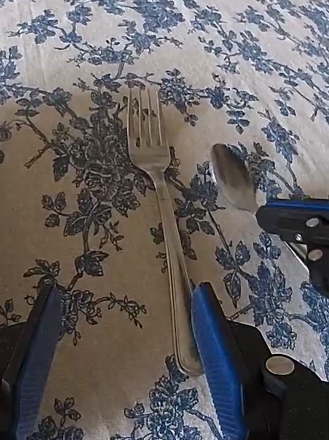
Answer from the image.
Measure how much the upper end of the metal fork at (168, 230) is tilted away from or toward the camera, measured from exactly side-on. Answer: Away from the camera by 29 degrees.
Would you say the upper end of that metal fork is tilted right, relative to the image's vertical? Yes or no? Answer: No.
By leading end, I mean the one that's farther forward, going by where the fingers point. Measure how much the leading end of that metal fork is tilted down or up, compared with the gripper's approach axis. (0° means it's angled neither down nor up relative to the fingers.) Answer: Up by 44 degrees.
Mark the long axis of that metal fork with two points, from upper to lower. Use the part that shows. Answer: (139, 85) and (193, 375)
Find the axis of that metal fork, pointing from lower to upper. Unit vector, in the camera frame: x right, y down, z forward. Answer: (-0.16, -0.88, 0.44)
